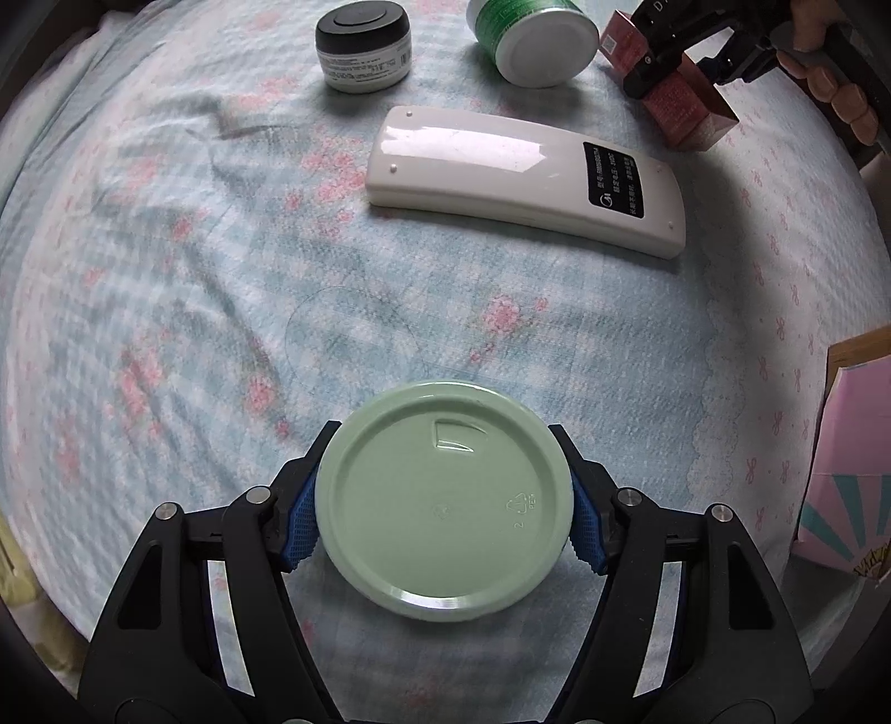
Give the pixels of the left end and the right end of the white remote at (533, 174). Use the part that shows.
(368, 154) and (690, 221)
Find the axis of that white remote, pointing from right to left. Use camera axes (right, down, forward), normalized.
[-0.99, -0.14, 0.00]
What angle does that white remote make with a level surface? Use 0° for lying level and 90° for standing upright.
1 degree.
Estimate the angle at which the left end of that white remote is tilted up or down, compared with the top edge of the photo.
Up by 12 degrees.
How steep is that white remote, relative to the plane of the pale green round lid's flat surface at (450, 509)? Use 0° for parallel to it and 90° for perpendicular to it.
2 degrees.
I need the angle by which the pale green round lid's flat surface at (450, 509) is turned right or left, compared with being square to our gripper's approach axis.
0 degrees.
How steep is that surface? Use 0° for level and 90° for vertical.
9 degrees.
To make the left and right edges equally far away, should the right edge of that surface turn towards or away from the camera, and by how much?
Turn it towards the camera by 1 degree.
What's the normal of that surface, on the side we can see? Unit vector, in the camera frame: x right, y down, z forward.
[0.01, -0.28, -0.96]
